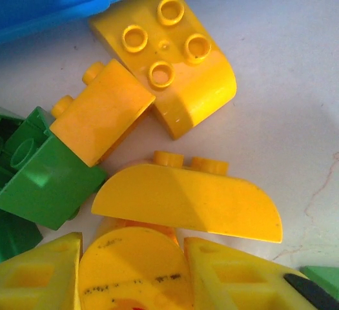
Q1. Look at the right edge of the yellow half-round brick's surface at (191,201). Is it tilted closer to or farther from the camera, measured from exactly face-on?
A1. Farther.

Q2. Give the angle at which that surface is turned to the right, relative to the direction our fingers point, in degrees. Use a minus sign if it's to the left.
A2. 1

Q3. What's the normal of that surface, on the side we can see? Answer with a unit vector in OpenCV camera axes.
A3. x=0.14, y=0.03, z=-0.99

